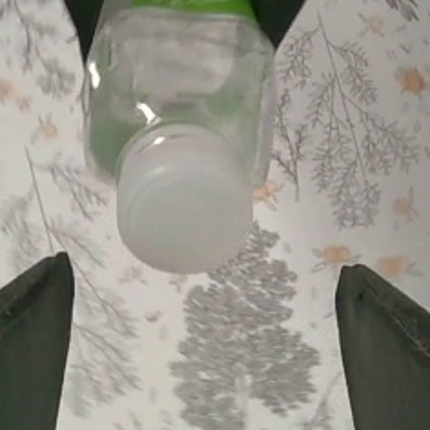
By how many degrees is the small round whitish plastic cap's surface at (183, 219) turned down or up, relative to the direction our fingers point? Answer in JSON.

{"direction": "up", "degrees": 25}

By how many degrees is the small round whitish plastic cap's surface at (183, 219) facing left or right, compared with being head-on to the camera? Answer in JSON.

{"direction": "none", "degrees": 0}

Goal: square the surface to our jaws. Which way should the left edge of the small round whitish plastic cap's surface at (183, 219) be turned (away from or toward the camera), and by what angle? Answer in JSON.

{"turn": "away", "degrees": 3}

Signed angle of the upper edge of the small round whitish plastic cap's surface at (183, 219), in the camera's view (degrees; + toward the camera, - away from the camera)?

27

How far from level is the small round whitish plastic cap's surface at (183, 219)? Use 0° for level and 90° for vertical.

40 degrees

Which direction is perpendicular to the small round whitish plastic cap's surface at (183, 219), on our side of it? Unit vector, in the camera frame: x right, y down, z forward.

x=0.05, y=0.45, z=-0.89

